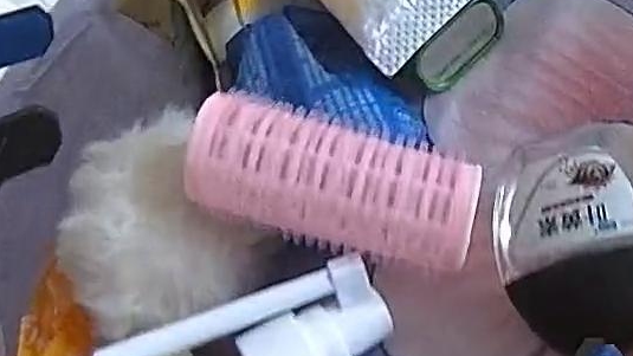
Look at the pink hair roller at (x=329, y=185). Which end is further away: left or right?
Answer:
Left.
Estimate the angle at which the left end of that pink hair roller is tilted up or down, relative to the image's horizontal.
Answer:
Up by 17°.
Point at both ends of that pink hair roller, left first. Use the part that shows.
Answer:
(x=190, y=139) and (x=472, y=227)
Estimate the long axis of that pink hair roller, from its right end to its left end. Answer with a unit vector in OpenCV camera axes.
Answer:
x=-0.95, y=-0.27, z=0.18
